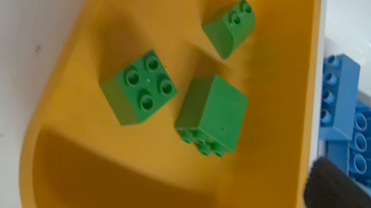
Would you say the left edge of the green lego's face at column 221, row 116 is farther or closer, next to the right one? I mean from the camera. closer
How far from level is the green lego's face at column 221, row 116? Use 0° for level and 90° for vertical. 1 degree
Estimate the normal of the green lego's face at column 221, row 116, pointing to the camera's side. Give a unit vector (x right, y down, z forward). [0.49, -0.09, -0.86]
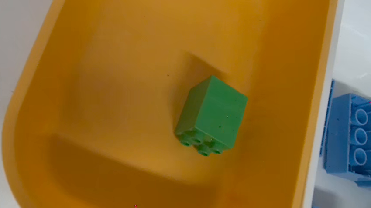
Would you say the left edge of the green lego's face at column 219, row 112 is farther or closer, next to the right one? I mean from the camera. closer
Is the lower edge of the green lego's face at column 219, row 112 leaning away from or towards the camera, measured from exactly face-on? towards
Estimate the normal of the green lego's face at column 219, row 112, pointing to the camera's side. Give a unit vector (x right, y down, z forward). [0.40, -0.24, -0.88]
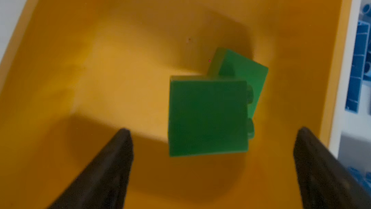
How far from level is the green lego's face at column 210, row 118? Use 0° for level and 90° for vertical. 2 degrees
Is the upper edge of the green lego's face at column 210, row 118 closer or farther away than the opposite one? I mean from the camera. closer
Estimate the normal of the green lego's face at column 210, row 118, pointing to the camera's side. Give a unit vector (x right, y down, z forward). [0.02, 0.19, -0.98]
